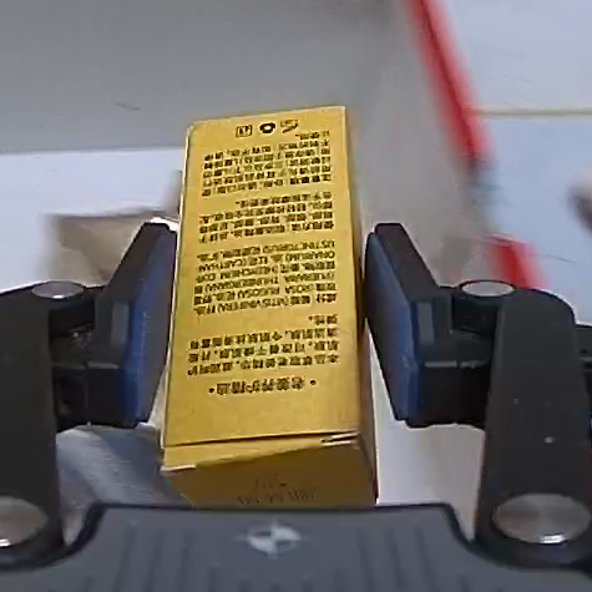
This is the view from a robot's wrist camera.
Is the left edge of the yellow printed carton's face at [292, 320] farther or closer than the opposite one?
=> Farther.
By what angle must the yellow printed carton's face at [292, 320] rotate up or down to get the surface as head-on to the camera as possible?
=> Turn it 37 deg down.
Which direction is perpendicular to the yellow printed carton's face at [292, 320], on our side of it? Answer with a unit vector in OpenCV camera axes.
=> x=-0.23, y=-0.61, z=-0.76
